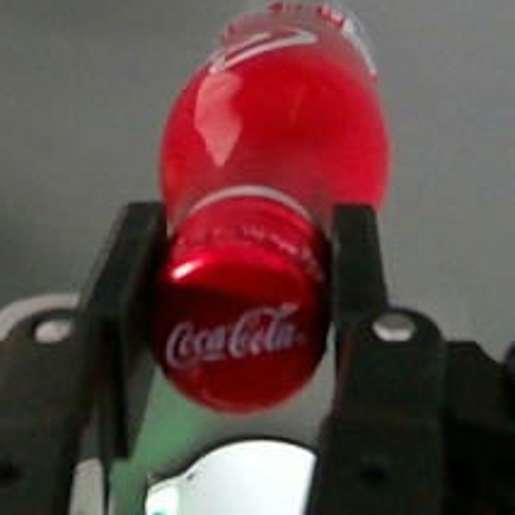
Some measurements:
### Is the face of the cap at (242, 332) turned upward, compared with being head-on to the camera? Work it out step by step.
Normal (right, down, forward): x=-0.07, y=0.47, z=-0.88
Result: no

